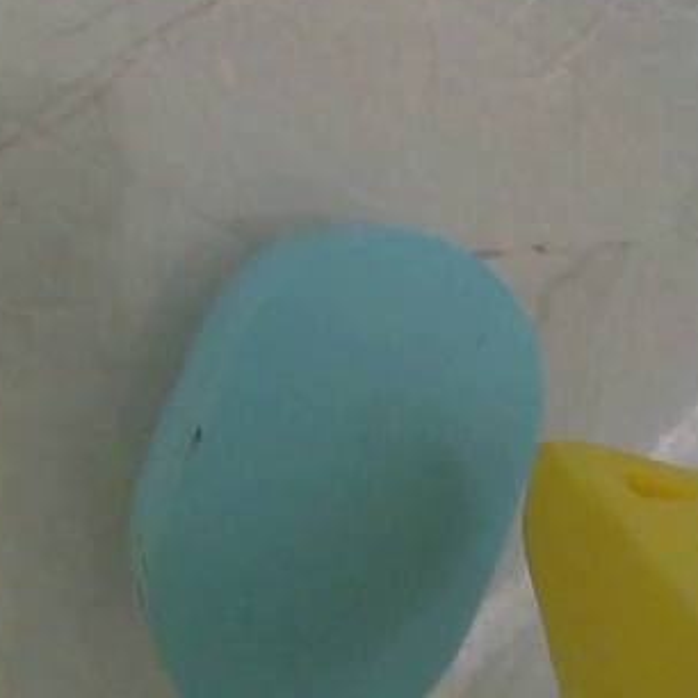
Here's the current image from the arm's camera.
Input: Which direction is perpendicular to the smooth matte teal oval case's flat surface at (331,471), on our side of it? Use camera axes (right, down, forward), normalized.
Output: x=0.35, y=0.21, z=-0.91
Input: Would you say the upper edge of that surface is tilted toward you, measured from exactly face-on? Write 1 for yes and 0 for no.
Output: 1
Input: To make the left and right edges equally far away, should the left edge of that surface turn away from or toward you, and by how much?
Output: turn it away from me by 20°
